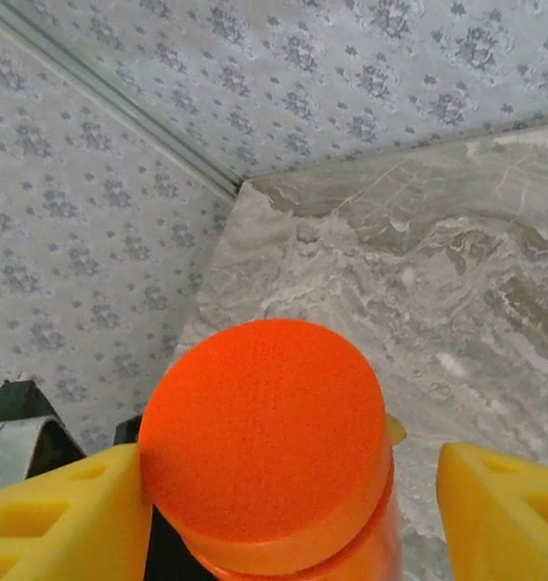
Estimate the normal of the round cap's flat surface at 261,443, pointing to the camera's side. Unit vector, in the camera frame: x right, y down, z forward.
x=-0.18, y=-0.68, z=-0.71

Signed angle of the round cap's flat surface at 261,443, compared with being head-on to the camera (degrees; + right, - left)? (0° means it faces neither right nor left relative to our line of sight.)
-13

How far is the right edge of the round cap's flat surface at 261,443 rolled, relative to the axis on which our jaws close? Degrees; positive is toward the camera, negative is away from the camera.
8

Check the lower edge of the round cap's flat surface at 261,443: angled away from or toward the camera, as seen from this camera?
Toward.

